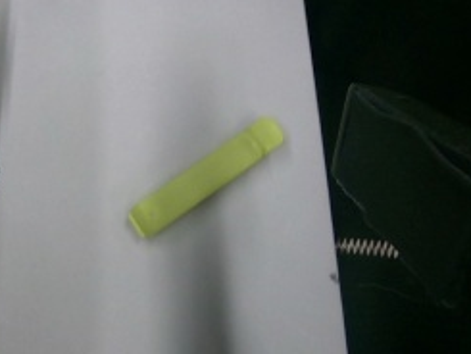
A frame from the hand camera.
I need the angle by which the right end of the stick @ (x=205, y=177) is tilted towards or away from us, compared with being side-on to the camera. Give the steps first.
Ends: right (x=279, y=124); left (x=133, y=228)
Axis, left to right (right, down, forward): x=0.79, y=-0.58, z=0.21
Result: away by 9 degrees
